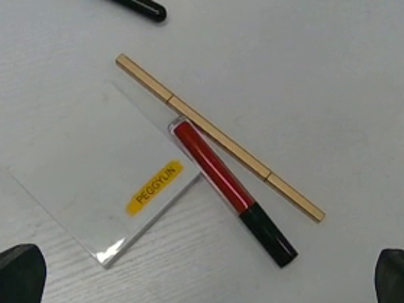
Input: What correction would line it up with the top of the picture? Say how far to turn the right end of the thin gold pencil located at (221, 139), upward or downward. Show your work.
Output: Ends: right (322, 219); left (117, 57)
Result: Turn it 38 degrees up
